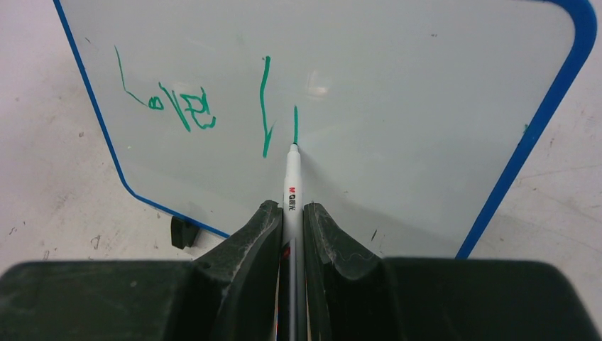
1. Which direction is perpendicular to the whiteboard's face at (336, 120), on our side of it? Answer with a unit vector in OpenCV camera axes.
x=-0.42, y=0.54, z=-0.73
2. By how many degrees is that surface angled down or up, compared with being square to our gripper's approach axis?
Up by 14 deg.
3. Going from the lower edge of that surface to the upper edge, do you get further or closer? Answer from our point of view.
Closer.
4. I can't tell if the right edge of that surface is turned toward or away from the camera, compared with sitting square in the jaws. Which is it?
Toward.
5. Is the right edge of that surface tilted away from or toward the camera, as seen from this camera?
Toward.
